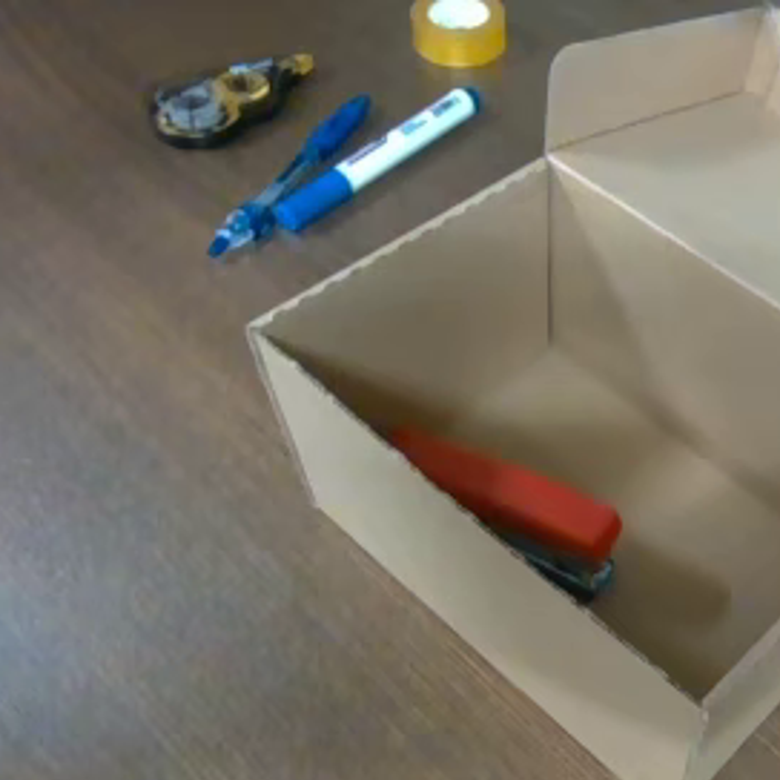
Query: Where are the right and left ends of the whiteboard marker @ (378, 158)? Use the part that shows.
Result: (476, 94) and (279, 223)
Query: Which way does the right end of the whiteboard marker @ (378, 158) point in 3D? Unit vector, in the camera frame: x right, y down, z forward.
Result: [0.70, -0.60, 0.38]
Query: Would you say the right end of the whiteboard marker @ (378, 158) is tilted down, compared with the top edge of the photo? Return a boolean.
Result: False
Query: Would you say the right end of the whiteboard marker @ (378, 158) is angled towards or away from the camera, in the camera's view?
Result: Away
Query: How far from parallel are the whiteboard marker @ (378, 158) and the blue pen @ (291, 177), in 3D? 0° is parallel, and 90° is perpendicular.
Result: 17 deg
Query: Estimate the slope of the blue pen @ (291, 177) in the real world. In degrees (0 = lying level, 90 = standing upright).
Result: 0 deg
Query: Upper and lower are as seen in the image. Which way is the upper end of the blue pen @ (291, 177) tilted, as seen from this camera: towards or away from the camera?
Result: Away
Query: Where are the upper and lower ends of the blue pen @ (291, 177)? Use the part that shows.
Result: (367, 97) and (215, 258)
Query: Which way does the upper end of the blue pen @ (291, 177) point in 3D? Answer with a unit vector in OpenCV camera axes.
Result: [0.47, -0.70, 0.53]
